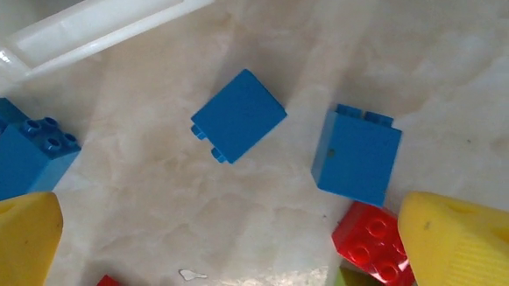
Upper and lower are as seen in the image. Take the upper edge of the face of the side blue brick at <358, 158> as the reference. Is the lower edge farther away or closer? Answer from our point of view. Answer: farther away
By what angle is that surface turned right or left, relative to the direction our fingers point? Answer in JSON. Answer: {"direction": "left", "degrees": 8}
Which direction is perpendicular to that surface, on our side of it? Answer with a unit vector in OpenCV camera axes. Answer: (-0.05, 0.13, -0.99)
